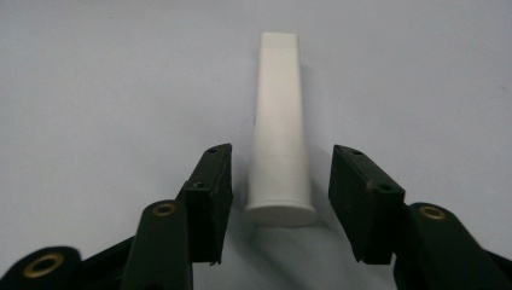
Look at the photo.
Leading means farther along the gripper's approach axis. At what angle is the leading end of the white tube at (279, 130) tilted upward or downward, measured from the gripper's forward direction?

41° up

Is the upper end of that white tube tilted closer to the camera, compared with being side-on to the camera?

no

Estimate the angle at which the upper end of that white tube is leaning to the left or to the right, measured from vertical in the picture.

1° right

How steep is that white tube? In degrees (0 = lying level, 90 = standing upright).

3°

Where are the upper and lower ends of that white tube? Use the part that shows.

(281, 32) and (278, 224)

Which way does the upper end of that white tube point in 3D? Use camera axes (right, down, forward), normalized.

[0.06, -0.86, 0.51]

